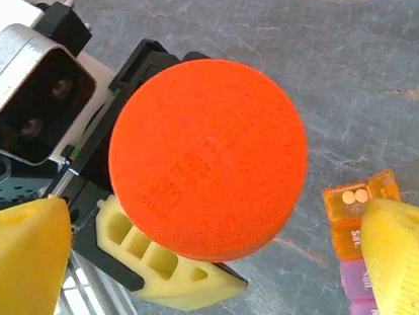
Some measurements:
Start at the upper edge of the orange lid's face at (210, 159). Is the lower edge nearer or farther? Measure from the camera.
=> Nearer
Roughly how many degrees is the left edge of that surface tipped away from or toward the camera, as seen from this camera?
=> Away by 3 degrees
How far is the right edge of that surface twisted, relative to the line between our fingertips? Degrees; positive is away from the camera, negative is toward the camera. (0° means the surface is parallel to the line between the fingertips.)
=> -2
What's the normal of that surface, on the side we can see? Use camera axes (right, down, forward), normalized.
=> (-0.05, -0.20, -0.98)
